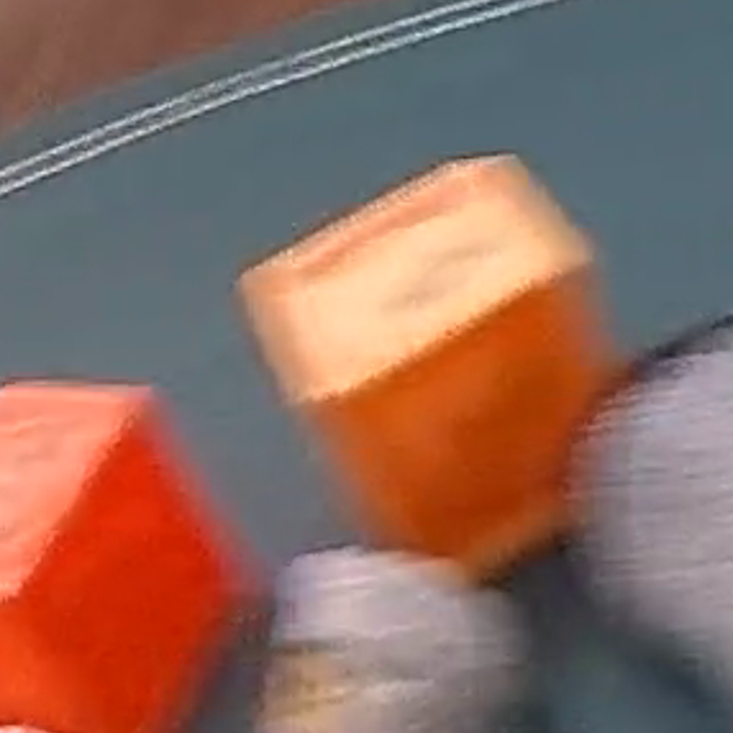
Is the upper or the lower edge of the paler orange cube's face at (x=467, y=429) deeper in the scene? Lower.
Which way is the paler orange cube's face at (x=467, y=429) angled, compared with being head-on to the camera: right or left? Right.
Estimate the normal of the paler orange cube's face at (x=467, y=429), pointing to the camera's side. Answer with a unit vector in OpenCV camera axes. (0.26, 0.43, -0.86)
